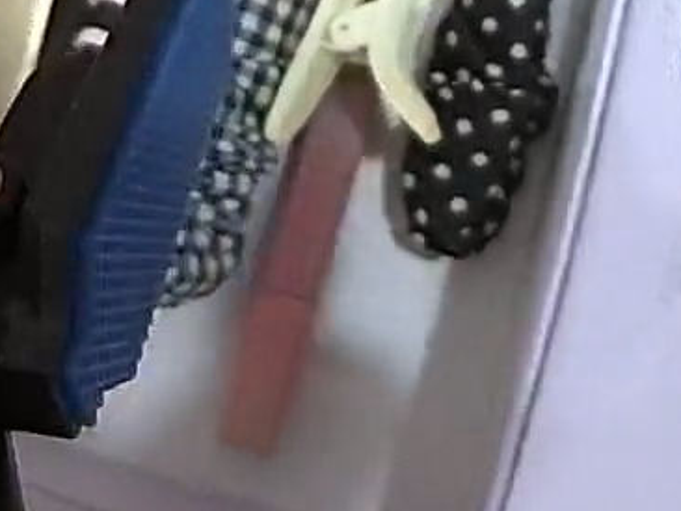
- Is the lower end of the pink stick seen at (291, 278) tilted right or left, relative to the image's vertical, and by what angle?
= Left by 16°
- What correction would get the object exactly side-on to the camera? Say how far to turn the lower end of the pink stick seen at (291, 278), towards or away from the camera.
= Turn it towards the camera by 11°
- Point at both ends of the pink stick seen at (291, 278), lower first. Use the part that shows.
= (242, 452) and (341, 102)
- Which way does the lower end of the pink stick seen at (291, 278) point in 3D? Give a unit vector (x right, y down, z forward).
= x=-0.26, y=0.95, z=0.16
